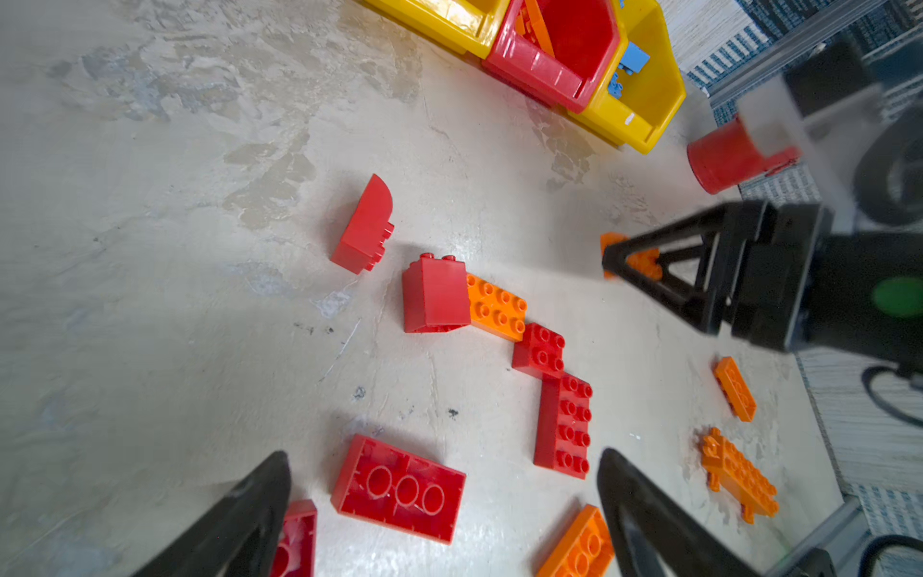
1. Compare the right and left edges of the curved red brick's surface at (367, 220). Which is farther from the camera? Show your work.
Normal (right, down, forward): (0.53, -0.24, -0.82)
Result: right
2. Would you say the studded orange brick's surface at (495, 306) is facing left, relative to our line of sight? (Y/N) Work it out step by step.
Normal (right, down, forward): (0.53, -0.27, -0.80)
Result: N
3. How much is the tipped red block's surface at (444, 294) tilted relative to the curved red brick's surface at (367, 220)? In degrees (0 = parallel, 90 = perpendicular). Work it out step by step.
Normal (right, down, forward): (0.52, -0.26, -0.81)
Other normal: (0.53, -0.24, -0.82)
Result: 1 degree
